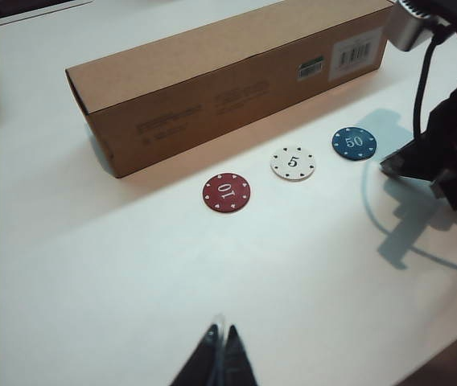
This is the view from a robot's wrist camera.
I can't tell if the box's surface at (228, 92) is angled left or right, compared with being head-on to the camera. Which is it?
right
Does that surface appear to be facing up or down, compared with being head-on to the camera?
down
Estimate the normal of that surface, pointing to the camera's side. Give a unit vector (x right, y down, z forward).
(0.48, 0.65, -0.59)
